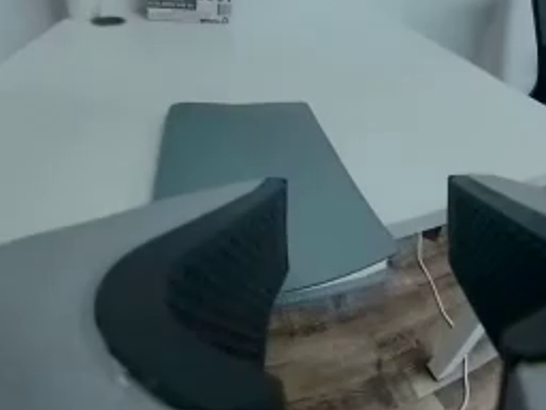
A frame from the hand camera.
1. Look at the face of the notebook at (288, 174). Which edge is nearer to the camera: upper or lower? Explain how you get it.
Normal (right, down, forward): (0.04, -0.70, -0.72)
Result: lower
